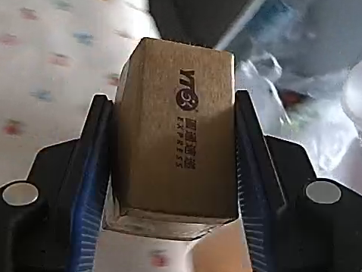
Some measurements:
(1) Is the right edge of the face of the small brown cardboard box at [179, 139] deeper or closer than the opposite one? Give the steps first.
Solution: Normal (right, down, forward): x=0.24, y=-0.29, z=-0.93
Result: Deeper
